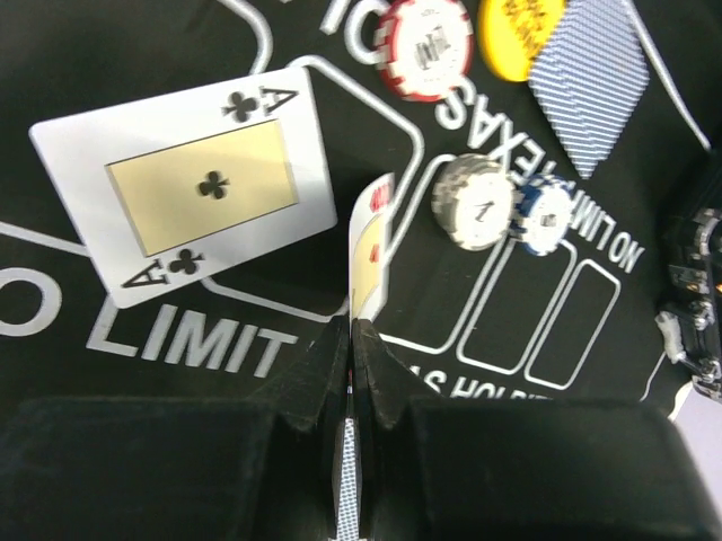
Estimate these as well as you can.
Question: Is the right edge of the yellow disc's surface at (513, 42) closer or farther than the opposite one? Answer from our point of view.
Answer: Farther

